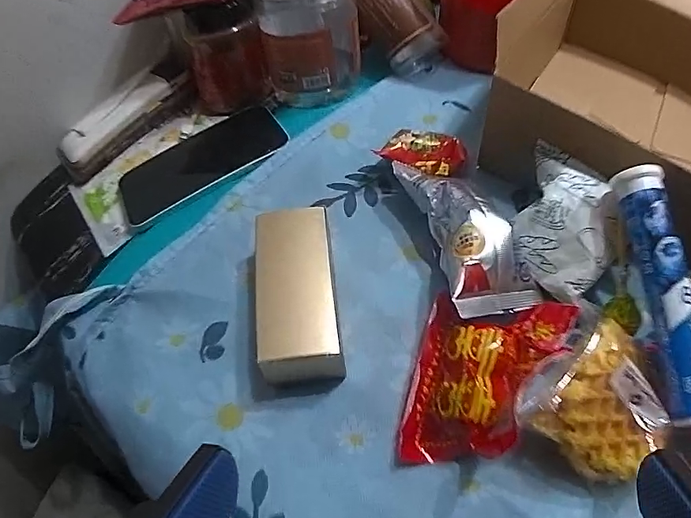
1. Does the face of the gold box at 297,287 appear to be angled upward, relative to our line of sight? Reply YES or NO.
YES
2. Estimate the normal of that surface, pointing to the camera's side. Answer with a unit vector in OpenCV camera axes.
x=-0.02, y=-0.56, z=-0.83
